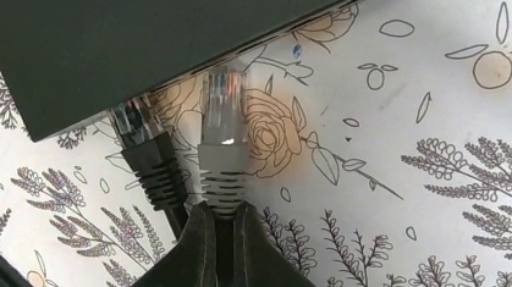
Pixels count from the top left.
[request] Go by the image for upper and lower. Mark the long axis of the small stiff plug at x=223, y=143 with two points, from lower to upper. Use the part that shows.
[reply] x=224, y=219 and x=222, y=66
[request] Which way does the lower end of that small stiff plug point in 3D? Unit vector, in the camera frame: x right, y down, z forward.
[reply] [0.01, 1.00, 0.03]
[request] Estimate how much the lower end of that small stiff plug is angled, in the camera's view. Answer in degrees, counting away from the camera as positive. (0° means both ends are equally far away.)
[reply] 2
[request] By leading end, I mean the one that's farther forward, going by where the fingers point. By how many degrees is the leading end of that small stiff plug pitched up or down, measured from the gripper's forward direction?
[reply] 43° up.
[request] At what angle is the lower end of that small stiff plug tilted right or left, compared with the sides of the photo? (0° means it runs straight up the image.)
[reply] 1° right.
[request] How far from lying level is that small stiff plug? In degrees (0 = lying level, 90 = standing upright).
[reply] 12°.
